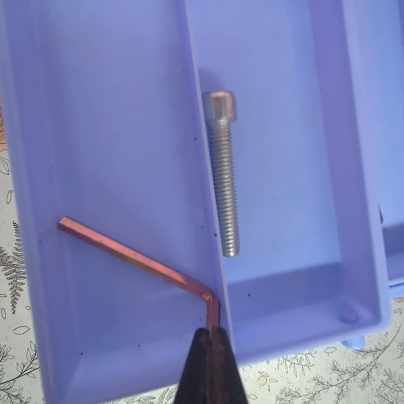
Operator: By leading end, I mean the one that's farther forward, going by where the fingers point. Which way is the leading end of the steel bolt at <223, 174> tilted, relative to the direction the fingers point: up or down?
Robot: up
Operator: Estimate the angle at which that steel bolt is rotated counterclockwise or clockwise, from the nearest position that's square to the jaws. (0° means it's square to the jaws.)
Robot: counterclockwise by 5°
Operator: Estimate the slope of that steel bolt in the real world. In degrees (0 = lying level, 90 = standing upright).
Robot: 4°
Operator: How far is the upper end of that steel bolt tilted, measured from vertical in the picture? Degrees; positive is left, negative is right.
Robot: 5
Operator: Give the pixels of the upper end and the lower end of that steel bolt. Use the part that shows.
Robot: <217, 91> and <230, 257>
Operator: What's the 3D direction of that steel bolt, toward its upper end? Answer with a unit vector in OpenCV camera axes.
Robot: [-0.09, -0.98, -0.15]
